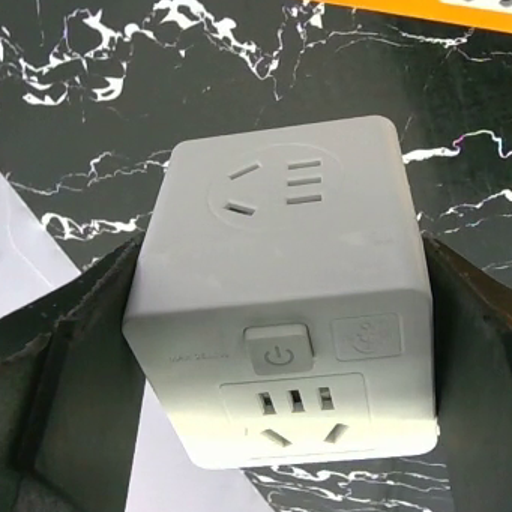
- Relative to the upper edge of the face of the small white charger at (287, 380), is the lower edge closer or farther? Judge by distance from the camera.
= Farther
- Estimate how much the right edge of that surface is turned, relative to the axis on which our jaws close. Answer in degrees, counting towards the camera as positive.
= 1
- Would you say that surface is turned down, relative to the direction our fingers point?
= No
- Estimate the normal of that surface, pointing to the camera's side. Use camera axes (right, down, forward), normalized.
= x=-0.07, y=0.63, z=-0.77
